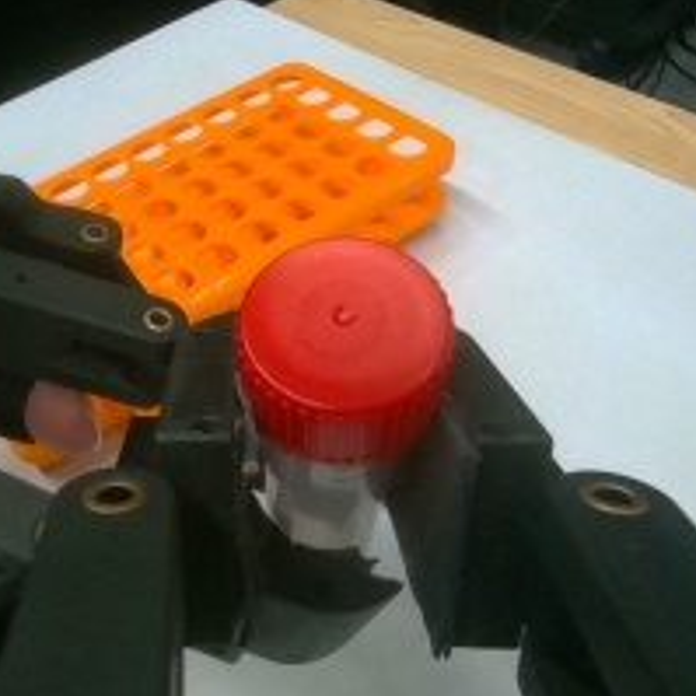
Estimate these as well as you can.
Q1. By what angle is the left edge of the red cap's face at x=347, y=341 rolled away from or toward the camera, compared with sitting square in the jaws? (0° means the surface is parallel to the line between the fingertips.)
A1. 3° away from the camera

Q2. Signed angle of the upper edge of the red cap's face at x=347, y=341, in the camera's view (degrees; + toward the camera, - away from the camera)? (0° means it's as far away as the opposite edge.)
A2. -33

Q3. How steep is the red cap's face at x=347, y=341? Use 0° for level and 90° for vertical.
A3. 10°

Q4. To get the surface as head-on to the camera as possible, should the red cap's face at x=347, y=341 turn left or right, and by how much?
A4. turn it 5° left

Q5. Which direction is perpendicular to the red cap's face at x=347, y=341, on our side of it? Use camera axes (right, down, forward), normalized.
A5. (0.07, -0.53, -0.85)

